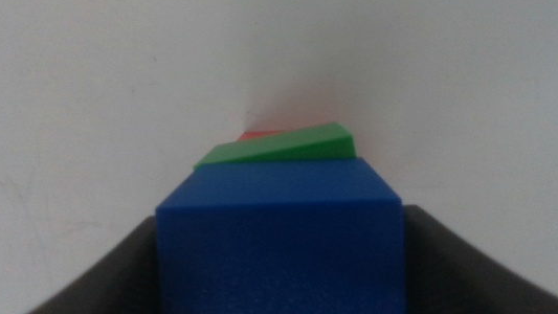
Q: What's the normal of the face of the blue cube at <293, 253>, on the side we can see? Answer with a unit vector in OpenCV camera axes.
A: x=0.06, y=0.00, z=-1.00
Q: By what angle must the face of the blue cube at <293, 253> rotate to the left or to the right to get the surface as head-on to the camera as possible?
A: Turn it left by 5 deg
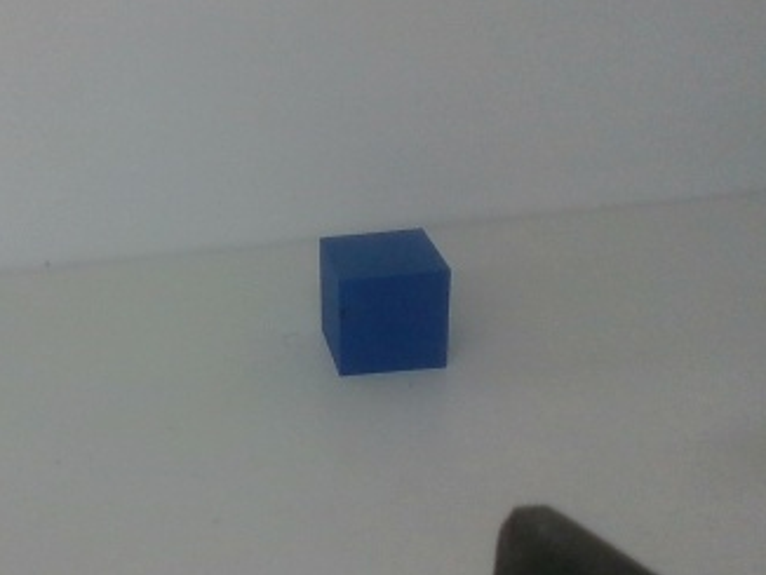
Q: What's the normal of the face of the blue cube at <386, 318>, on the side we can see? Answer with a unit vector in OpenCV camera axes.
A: x=0.19, y=0.44, z=-0.88
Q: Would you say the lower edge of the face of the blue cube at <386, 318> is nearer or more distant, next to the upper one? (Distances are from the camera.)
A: More distant
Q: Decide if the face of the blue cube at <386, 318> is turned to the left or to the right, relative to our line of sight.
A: Right
